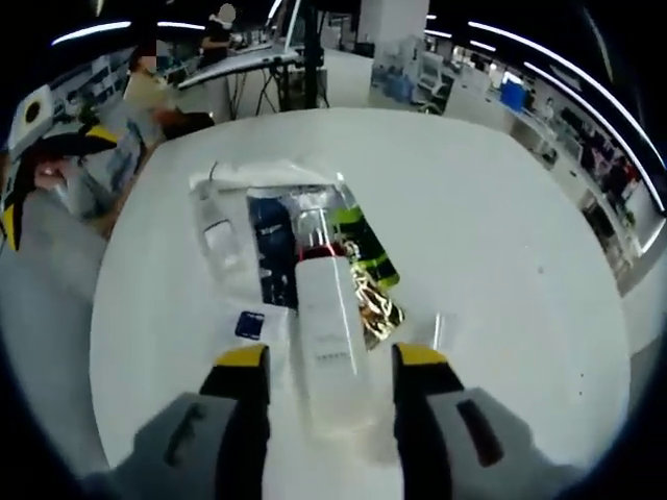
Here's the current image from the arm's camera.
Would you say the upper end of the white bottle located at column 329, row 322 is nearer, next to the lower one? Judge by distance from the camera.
no

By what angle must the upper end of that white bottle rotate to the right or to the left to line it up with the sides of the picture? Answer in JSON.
{"turn": "right", "degrees": 7}

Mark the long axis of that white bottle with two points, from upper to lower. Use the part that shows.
column 316, row 209 and column 343, row 433

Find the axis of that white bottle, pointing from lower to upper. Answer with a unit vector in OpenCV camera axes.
(-0.12, -0.83, 0.55)

